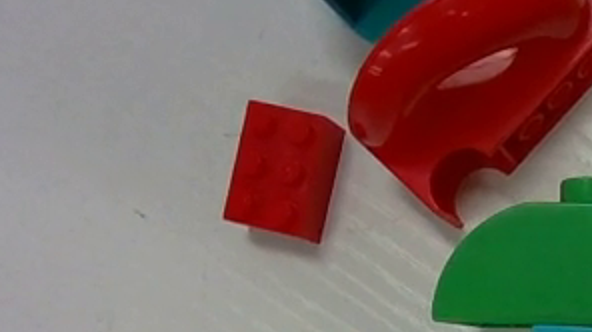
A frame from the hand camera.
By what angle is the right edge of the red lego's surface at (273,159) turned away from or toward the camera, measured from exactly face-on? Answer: 23 deg toward
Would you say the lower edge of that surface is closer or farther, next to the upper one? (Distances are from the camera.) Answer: closer
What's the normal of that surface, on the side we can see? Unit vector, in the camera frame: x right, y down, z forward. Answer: (-0.37, -0.20, -0.91)
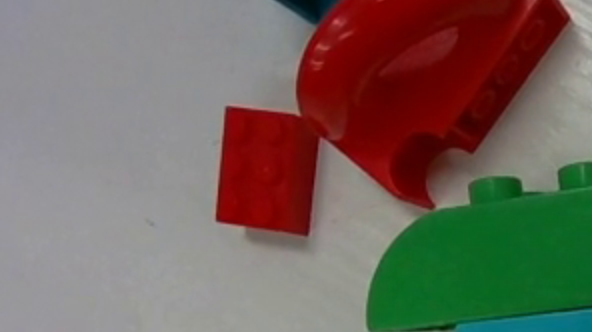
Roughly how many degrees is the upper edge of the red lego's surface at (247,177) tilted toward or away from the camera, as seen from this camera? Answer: 7 deg away
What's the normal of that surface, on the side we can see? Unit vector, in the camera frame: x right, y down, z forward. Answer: (-0.45, -0.13, -0.88)
